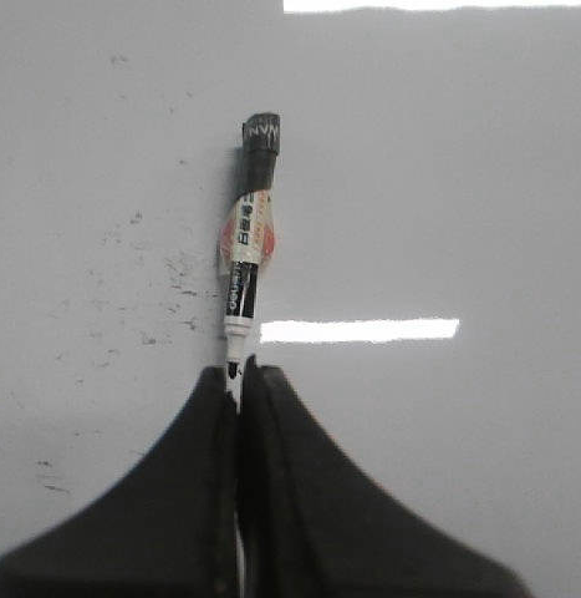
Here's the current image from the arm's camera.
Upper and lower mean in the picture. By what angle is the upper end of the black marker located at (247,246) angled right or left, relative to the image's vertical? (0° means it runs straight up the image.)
right by 7 deg
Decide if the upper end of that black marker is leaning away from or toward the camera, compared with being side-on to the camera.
away from the camera
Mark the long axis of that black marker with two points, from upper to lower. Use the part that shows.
(265,112) and (230,378)
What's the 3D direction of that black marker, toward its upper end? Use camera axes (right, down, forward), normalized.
x=0.12, y=-0.99, z=0.11
